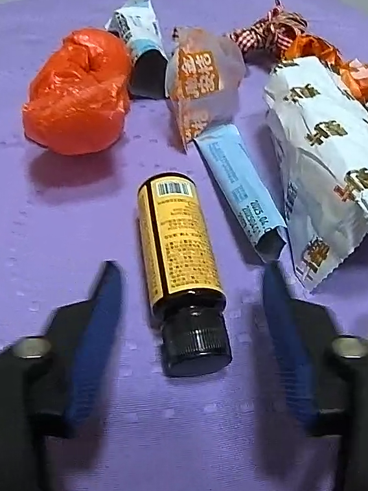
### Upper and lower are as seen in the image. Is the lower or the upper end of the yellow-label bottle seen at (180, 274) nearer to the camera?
Lower

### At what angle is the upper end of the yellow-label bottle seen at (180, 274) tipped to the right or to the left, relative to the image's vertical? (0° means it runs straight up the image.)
Left by 9 degrees

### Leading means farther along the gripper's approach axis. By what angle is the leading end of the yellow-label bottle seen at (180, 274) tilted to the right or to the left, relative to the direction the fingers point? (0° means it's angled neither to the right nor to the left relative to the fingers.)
Left by 10 degrees

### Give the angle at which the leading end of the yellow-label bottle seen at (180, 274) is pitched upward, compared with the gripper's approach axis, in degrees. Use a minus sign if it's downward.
32

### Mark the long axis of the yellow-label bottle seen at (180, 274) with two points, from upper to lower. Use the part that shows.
(165, 172) and (197, 375)

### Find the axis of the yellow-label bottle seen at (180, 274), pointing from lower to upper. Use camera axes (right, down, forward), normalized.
(-0.14, -0.83, 0.53)

